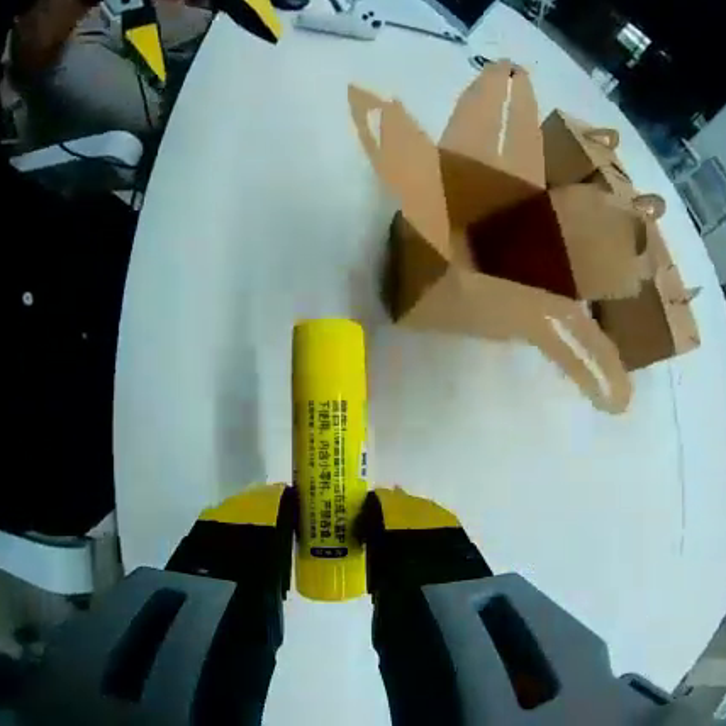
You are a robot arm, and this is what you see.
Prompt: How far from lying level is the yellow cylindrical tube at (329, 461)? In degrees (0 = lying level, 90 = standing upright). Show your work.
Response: Ends: upper (325, 319); lower (334, 599)
Axis, lower to upper (right, down, forward): (-0.05, -0.98, 0.18)
Up: (0.28, -0.26, -0.92)
Result: 5 degrees

